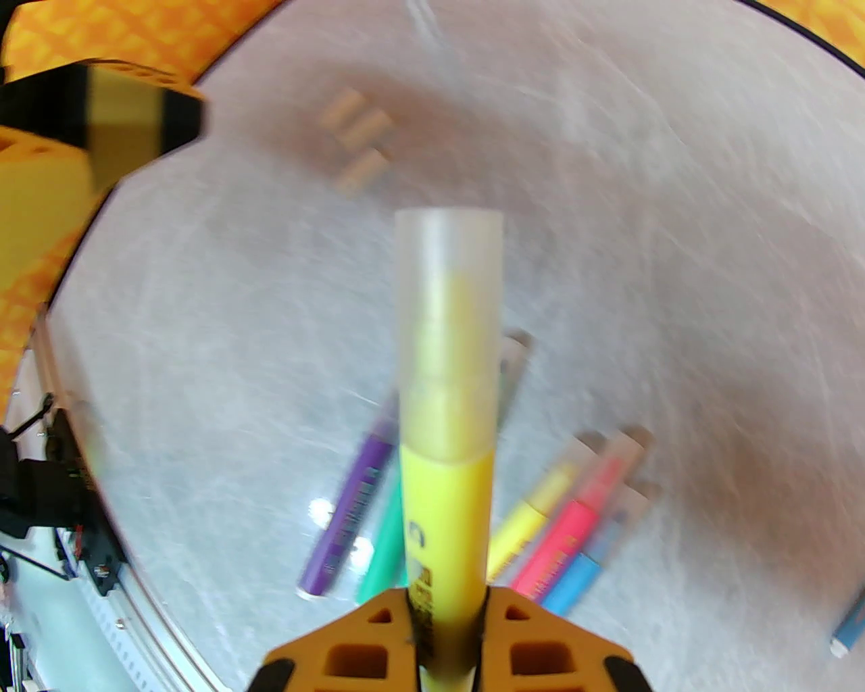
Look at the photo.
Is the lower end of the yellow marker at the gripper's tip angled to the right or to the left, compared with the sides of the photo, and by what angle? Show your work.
Ends: lower (443, 691); upper (448, 208)
Result: 1° left

